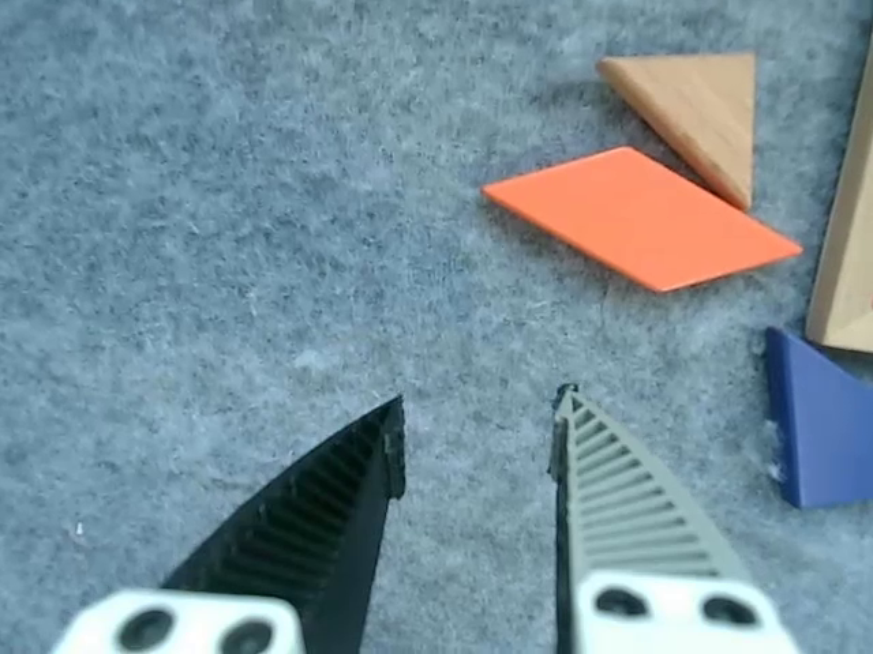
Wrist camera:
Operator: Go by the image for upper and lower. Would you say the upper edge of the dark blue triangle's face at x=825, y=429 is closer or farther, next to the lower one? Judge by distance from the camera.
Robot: closer
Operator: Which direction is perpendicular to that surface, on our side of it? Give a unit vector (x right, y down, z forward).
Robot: [-0.05, 0.15, -0.99]
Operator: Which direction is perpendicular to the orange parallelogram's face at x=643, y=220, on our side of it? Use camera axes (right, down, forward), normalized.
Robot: [-0.03, 0.15, -0.99]
